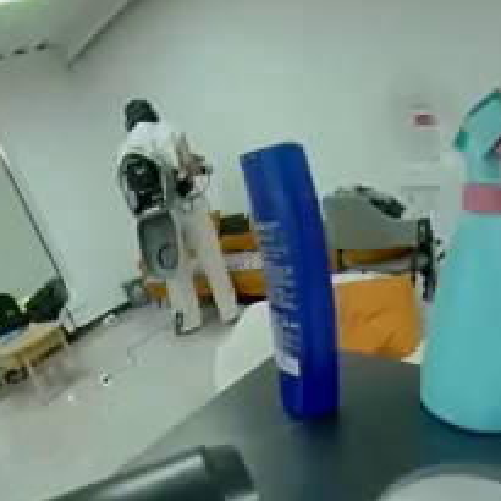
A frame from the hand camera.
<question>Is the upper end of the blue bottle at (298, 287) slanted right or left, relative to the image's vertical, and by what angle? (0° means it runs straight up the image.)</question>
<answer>Left by 10°</answer>
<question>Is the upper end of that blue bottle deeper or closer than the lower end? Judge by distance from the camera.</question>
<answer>Closer</answer>
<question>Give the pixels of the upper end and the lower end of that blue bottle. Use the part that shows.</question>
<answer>(266, 146) and (314, 419)</answer>
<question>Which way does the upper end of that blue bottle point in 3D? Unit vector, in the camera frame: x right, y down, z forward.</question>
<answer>x=-0.24, y=-0.96, z=-0.14</answer>
